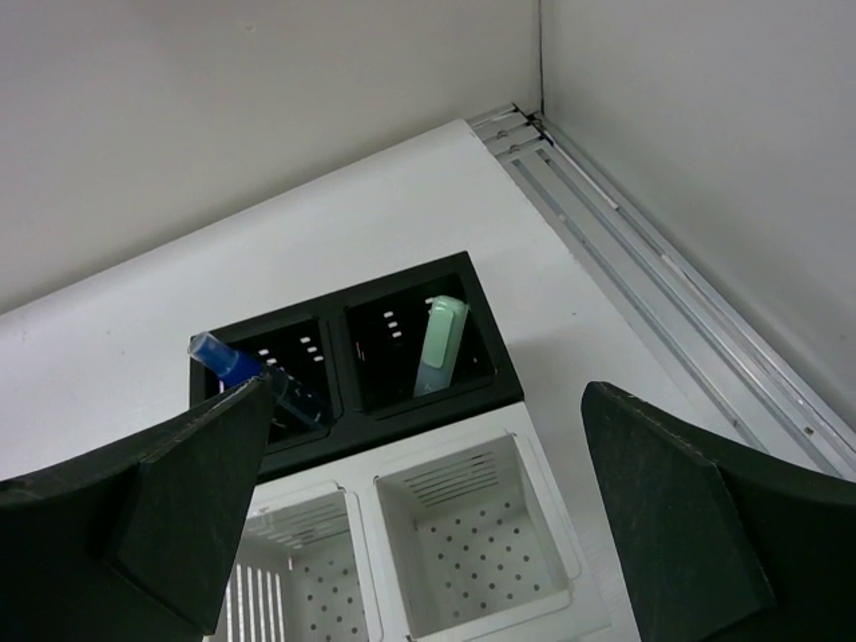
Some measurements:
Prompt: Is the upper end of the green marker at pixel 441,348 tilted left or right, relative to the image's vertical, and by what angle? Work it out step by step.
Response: Ends: upper 453,298; lower 428,399
Result: 14 deg right

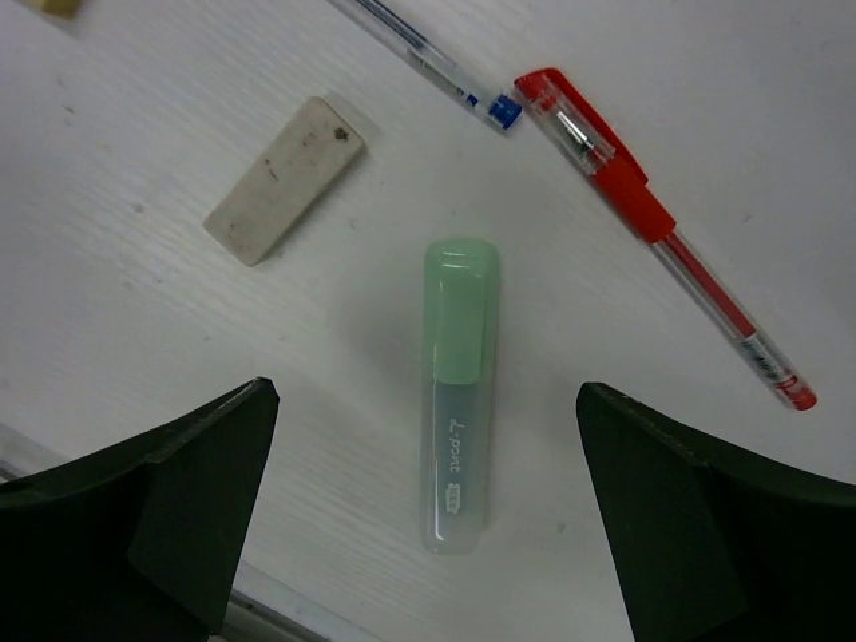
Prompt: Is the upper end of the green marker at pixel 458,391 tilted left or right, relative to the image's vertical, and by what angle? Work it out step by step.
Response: Ends: upper 463,239; lower 452,553
Result: 2 deg right

